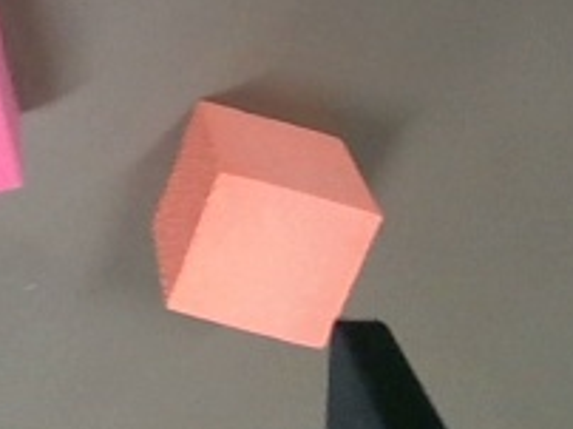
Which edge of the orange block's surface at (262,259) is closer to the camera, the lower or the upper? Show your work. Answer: Normal (right, down, forward): (0.20, 0.51, -0.84)
Result: upper
